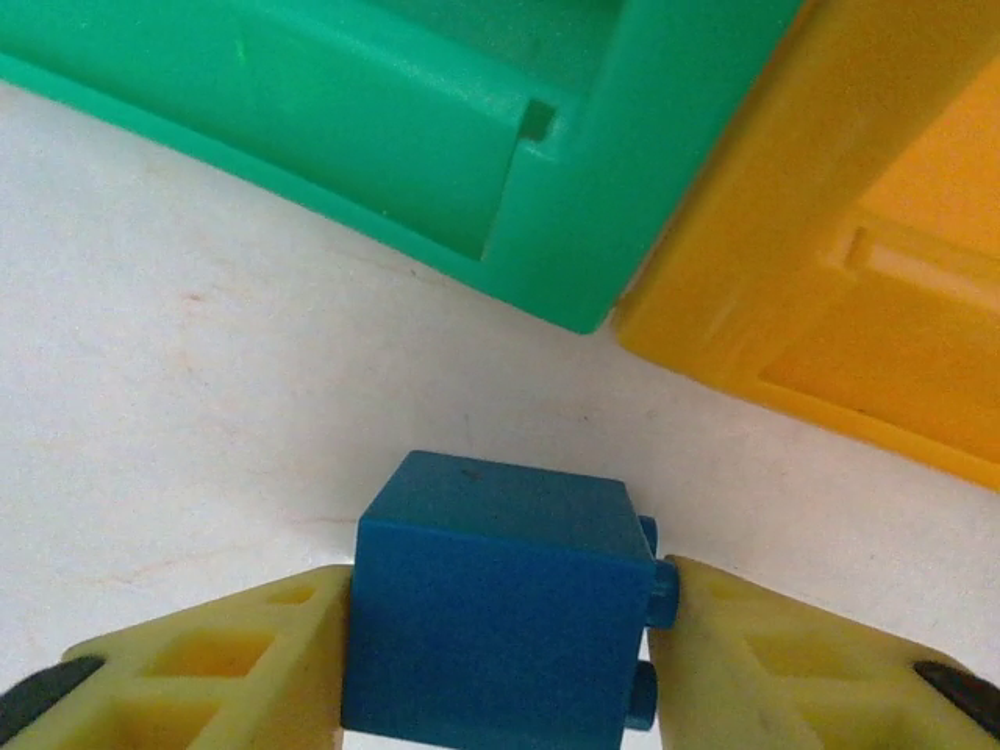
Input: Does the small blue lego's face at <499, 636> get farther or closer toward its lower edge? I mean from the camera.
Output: Farther
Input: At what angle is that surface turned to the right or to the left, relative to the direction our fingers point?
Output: 3 degrees left
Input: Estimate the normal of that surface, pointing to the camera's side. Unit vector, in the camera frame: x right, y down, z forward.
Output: x=-0.05, y=0.10, z=-0.99
